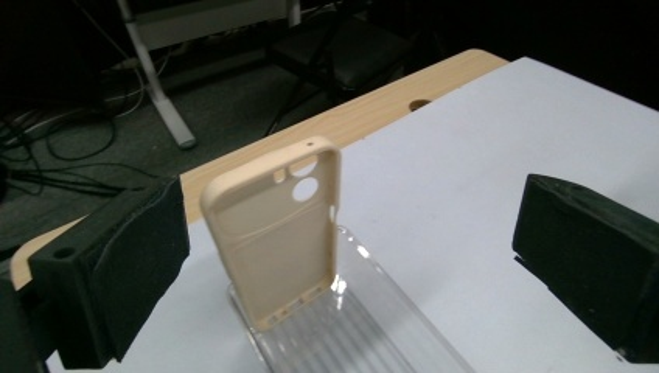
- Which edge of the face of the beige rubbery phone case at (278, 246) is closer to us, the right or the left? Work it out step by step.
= Normal (right, down, forward): x=0.57, y=0.59, z=-0.57
Result: The left edge.
